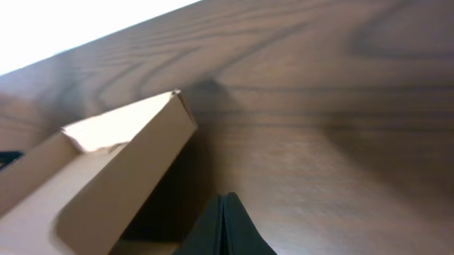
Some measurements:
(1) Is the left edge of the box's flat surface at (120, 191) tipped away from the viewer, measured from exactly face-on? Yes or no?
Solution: No
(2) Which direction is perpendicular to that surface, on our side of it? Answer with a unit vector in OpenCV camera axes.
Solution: (0.85, -0.14, -0.51)
